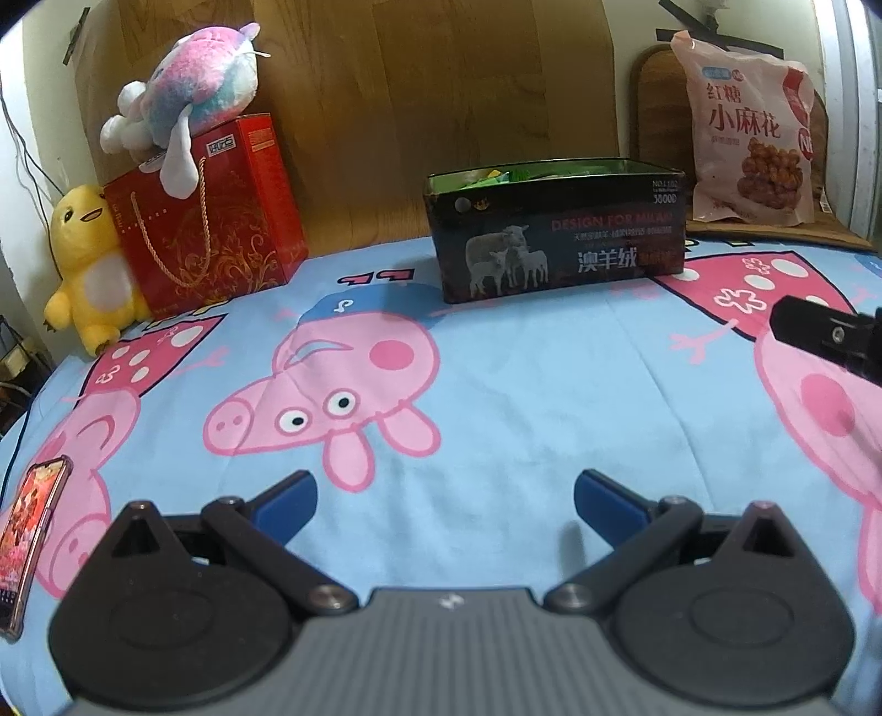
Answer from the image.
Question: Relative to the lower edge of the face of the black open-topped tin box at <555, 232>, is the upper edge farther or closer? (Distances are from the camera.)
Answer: Closer

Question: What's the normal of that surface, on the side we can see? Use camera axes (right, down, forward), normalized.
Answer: [0.04, 0.53, -0.85]

